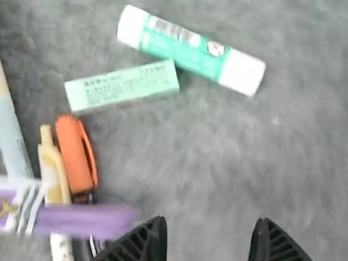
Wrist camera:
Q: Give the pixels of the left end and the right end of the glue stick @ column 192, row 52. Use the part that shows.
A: column 119, row 19 and column 260, row 82
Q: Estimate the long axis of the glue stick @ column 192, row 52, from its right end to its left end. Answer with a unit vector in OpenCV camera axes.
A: [-0.92, -0.39, 0.07]
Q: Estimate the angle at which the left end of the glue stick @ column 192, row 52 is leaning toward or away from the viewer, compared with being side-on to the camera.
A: Away from the viewer by 6 degrees
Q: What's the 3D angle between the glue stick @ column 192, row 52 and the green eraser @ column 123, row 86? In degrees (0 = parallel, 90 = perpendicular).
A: 37 degrees
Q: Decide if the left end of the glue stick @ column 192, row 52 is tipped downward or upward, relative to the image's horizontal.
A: Upward
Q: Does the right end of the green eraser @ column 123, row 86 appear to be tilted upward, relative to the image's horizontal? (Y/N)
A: Y
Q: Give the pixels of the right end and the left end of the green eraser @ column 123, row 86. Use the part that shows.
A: column 176, row 75 and column 67, row 98
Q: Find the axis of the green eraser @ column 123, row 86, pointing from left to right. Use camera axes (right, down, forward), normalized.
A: [0.97, -0.23, 0.06]
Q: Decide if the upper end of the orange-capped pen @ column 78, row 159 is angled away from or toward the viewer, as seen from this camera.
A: Away from the viewer
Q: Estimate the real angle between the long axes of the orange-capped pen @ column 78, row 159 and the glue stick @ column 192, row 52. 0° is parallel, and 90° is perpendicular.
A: 54 degrees
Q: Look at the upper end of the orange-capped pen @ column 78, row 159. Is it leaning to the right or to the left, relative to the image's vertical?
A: To the left
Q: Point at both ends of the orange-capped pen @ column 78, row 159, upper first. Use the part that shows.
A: column 67, row 114 and column 88, row 203
